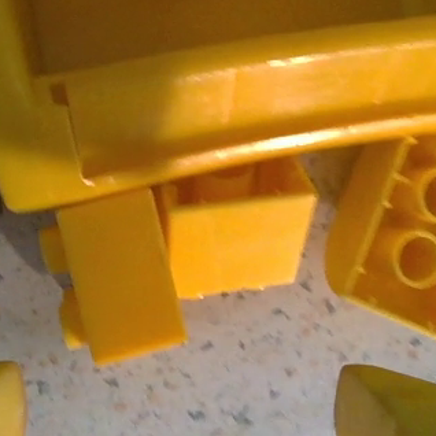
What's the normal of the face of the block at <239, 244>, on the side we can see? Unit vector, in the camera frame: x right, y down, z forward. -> (0.29, 0.67, -0.68)
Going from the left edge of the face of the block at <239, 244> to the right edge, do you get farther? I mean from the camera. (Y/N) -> Y
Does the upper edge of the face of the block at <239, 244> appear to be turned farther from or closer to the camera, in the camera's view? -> closer
